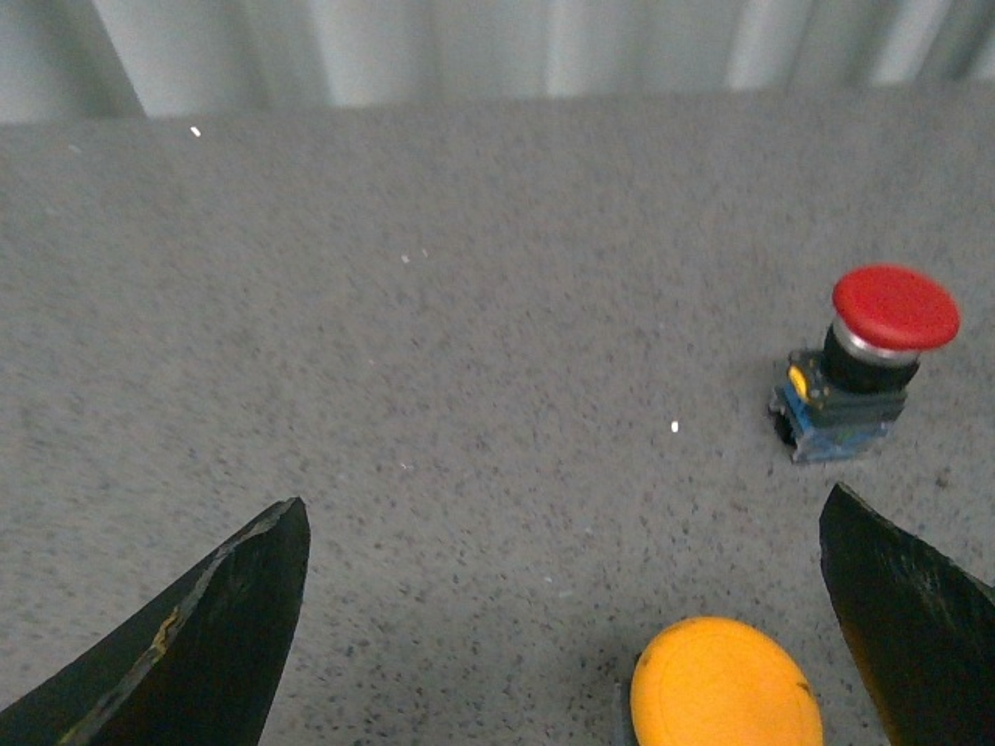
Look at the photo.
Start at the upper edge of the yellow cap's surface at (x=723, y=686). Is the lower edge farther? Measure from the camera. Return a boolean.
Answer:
False
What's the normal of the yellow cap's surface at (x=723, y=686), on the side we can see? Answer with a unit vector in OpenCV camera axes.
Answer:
x=-0.04, y=-0.70, z=-0.72
